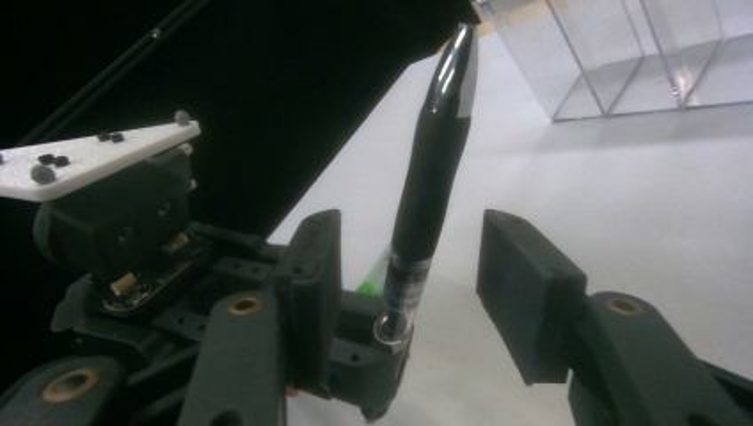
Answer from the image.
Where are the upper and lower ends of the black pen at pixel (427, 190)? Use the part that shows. (468, 25) and (388, 345)
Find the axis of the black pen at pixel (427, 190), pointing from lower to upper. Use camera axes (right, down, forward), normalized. (0.15, -0.84, -0.52)
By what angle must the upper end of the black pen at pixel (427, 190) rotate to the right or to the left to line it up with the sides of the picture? turn it to the left by 14 degrees
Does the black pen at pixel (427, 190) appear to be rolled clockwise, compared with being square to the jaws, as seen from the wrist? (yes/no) yes
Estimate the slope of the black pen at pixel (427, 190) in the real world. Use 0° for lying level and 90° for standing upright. 42 degrees
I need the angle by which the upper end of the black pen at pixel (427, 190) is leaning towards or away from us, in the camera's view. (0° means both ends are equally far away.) towards us by 32 degrees
